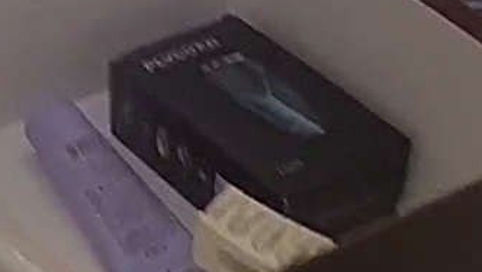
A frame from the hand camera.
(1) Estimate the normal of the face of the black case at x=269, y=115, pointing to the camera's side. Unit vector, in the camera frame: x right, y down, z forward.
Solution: (0.10, -0.79, -0.60)
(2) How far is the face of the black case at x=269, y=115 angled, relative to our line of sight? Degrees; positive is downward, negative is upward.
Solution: -54
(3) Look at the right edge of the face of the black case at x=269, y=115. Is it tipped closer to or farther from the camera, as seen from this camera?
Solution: Farther.
